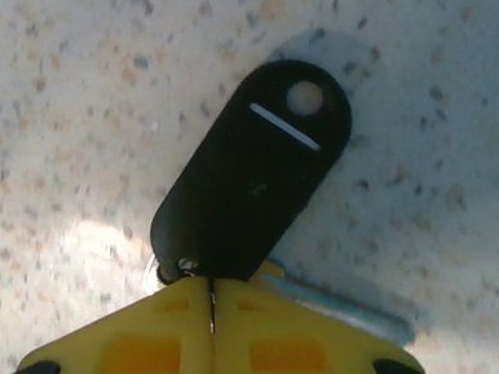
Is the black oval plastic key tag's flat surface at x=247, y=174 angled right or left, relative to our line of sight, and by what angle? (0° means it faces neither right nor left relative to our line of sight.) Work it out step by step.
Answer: Normal (right, down, forward): (-0.10, 0.32, -0.94)
Result: 6° left
